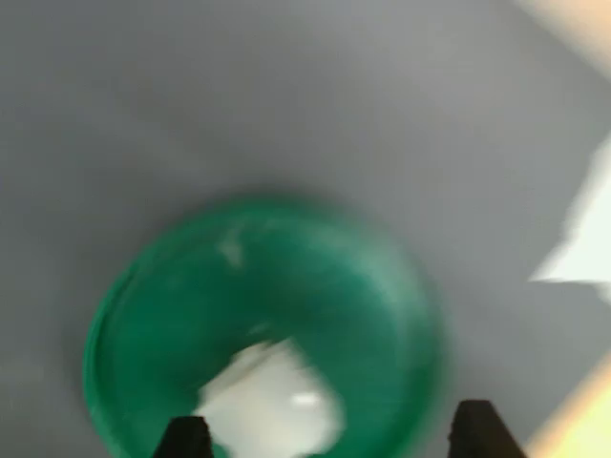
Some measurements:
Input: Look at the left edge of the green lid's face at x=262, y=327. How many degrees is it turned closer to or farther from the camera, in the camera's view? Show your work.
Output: Normal (right, down, forward): (0.09, 0.31, -0.95)
Result: Closer by 1 degree.
